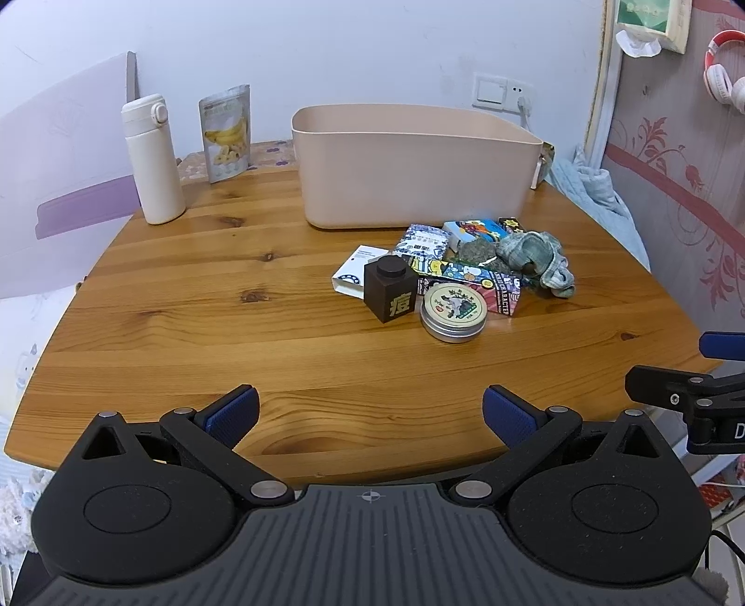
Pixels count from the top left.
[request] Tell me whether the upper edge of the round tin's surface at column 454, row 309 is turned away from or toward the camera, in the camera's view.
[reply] Away from the camera.
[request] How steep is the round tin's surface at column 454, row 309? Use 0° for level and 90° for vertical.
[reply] 2 degrees.
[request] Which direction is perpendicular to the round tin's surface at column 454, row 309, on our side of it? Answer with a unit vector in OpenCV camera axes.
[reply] (0.02, -0.73, -0.69)
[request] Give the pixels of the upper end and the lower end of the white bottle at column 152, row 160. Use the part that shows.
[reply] column 139, row 98 and column 170, row 221
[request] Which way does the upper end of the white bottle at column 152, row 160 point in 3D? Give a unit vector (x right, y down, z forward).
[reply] (0.02, -0.71, -0.70)
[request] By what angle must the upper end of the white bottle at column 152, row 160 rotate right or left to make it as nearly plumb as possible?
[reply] Turn it right by 2 degrees.
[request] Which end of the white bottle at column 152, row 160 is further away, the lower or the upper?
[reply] The lower end.
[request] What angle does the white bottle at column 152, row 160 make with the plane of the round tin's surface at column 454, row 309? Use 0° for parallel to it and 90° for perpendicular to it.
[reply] 89 degrees.
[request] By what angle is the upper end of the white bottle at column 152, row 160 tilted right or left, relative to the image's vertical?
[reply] Left by 14 degrees.
